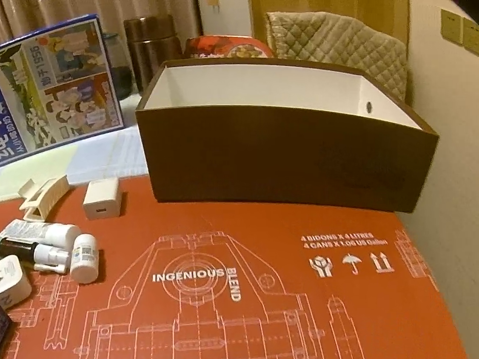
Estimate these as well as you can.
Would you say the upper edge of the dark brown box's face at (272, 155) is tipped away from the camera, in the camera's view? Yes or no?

No.

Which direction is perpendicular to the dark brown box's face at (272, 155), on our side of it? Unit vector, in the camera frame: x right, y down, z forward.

x=0.04, y=0.58, z=-0.82

